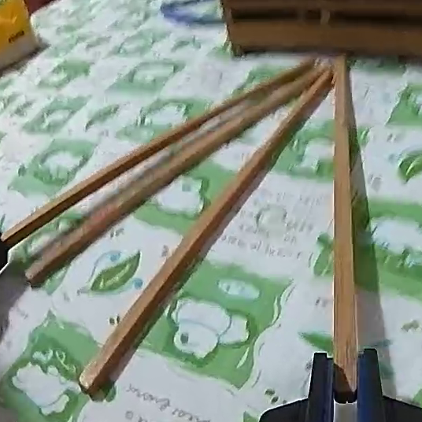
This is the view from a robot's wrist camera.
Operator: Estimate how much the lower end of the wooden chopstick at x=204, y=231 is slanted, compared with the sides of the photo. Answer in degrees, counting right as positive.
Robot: -38
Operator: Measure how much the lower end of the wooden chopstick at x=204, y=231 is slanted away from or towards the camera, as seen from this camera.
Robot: 36° towards
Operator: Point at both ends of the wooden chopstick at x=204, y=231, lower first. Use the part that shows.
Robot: x=87, y=393 and x=333, y=76
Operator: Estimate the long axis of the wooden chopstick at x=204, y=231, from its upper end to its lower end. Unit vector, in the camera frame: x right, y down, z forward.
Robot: (-0.54, 0.66, -0.53)
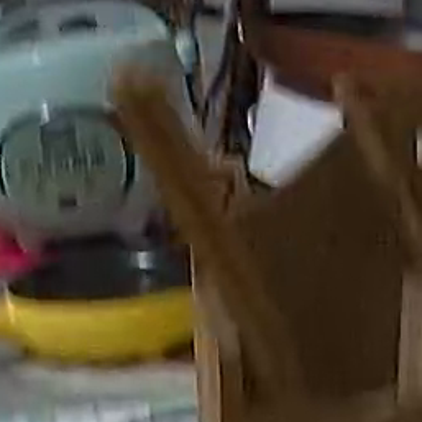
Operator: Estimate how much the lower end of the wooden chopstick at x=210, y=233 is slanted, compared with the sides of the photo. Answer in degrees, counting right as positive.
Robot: 27
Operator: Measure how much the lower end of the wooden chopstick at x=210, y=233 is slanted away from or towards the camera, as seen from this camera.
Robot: 24° away
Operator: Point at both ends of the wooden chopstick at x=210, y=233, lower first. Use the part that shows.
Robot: x=293, y=397 and x=127, y=71
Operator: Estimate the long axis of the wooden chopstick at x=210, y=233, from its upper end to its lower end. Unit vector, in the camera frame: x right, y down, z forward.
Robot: (0.41, 0.83, 0.37)
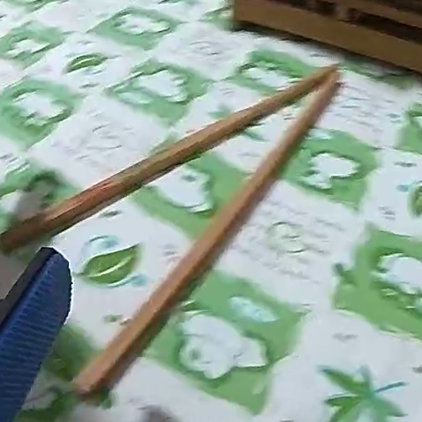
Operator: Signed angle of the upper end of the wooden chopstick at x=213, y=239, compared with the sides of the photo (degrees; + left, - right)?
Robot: -39
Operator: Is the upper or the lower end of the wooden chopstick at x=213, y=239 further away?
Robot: upper
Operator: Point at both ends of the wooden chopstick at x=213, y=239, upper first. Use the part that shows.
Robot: x=340, y=75 and x=82, y=397
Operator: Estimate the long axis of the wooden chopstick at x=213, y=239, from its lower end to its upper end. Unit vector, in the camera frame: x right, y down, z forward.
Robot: (0.53, -0.63, 0.57)
